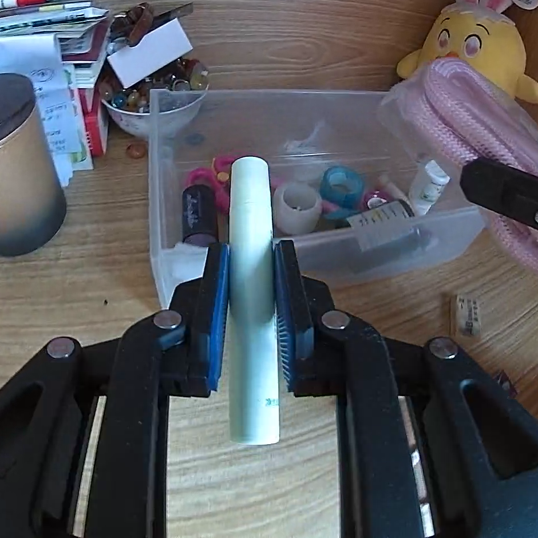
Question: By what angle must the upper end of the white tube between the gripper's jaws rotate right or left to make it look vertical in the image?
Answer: Turn it 1° right.

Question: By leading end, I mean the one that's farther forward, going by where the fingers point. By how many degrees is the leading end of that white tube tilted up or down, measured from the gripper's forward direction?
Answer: 41° up.

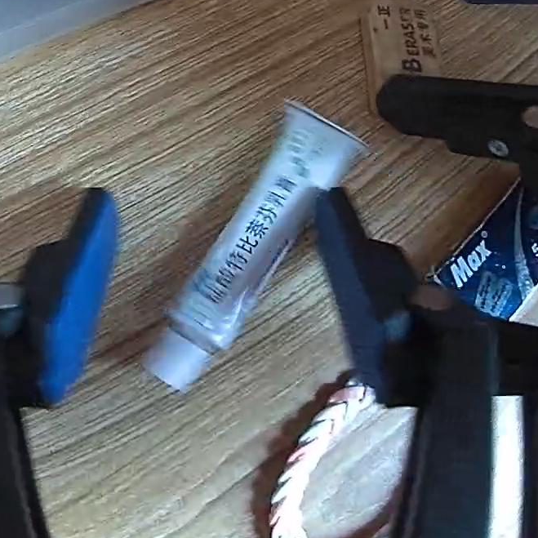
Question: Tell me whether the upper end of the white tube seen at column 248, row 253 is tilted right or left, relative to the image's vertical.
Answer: Right.

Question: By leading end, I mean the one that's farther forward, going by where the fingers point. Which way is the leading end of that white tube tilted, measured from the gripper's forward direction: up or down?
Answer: Up.

